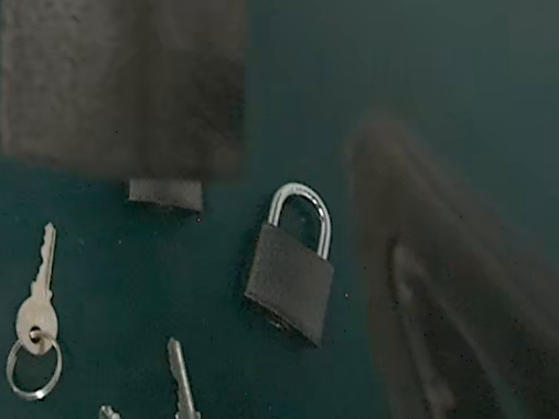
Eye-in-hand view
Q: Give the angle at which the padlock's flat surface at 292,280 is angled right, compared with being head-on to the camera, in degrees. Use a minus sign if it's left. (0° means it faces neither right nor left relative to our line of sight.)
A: 27
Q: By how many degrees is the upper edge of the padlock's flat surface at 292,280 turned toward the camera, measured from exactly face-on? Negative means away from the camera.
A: -11
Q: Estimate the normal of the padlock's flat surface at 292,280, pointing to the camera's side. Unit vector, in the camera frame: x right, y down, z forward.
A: (0.44, -0.23, -0.87)
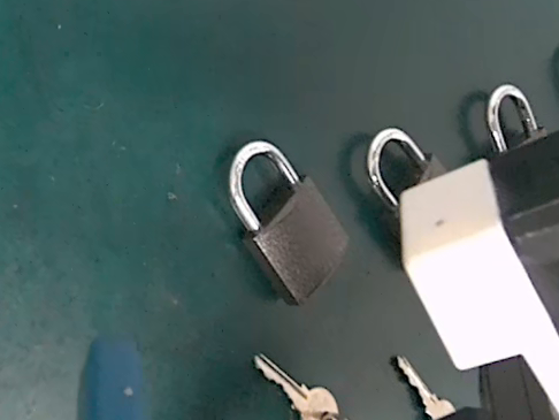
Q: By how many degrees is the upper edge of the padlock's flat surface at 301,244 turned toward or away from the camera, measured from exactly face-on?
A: Toward by 5 degrees.
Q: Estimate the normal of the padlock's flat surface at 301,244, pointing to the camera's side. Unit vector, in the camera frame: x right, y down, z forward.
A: (0.62, 0.04, -0.78)
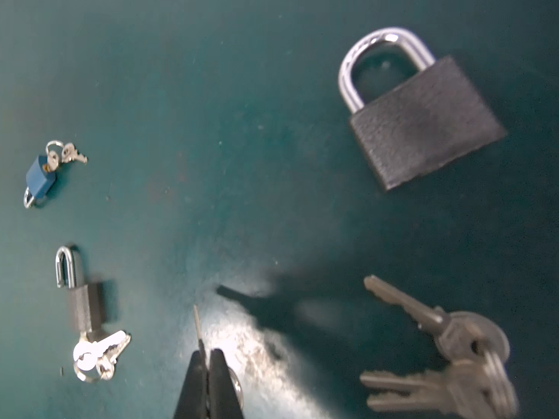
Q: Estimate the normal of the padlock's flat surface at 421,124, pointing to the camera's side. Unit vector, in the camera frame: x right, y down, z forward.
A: (-0.28, -0.06, -0.96)
